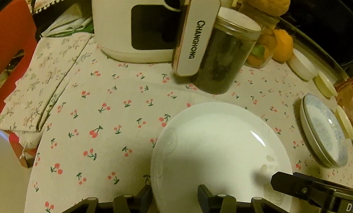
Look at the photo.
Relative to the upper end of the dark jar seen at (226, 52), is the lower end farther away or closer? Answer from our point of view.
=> farther away
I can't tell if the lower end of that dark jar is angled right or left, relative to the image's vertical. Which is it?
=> left
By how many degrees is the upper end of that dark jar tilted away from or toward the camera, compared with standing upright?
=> 0 deg
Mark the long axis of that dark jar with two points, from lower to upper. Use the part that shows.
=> (208, 93) and (242, 13)
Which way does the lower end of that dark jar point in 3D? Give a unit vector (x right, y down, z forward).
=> x=-0.14, y=0.63, z=0.77
